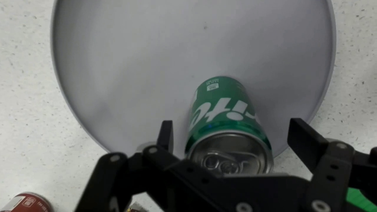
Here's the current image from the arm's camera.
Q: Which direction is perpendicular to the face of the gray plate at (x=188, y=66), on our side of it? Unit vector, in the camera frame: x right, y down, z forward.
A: [-0.09, 0.38, -0.92]
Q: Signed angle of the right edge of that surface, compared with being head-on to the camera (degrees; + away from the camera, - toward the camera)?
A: -5
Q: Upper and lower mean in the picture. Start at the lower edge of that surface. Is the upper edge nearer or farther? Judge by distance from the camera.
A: nearer
